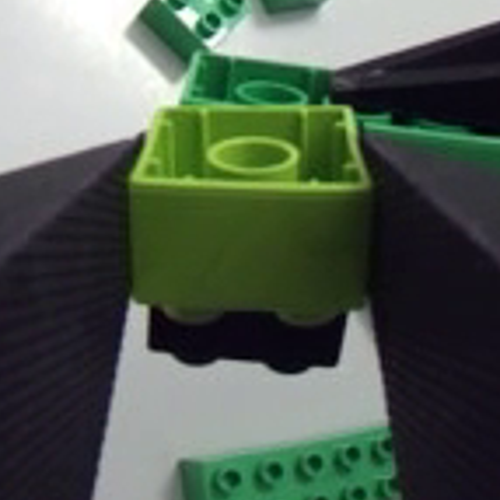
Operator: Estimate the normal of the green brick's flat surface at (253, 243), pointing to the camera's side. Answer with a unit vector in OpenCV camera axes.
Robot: (0.00, 0.50, -0.87)
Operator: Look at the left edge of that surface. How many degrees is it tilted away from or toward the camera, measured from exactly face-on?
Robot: 0°
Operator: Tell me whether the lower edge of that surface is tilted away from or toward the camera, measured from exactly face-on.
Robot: Away
